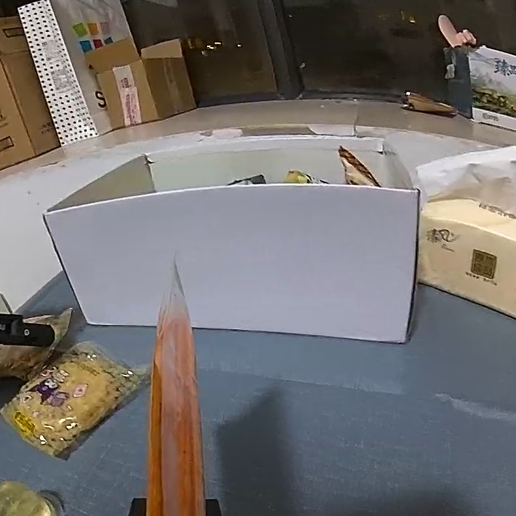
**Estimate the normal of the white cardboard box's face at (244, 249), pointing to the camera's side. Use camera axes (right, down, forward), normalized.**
(-0.20, 0.46, -0.87)

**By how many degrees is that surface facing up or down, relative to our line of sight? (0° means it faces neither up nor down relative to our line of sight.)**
Down by 27 degrees

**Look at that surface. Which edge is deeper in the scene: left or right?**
Left

